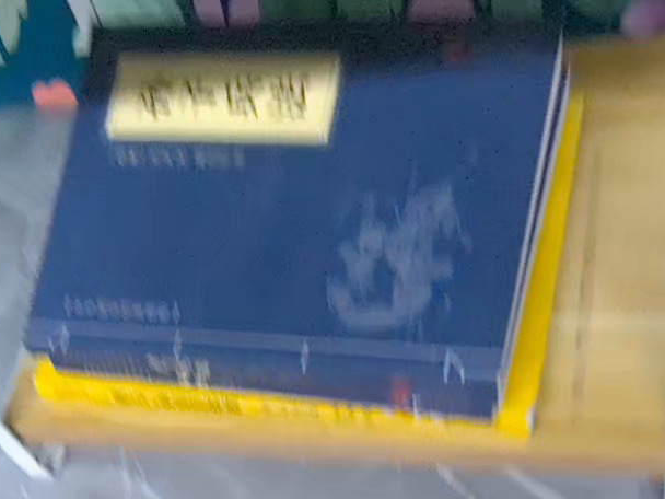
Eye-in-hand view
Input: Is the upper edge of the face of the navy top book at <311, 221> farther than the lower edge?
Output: yep
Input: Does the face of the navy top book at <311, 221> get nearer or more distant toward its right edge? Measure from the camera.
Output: nearer
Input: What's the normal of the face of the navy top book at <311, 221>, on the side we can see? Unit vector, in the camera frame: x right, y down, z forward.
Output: [-0.18, -0.58, -0.80]
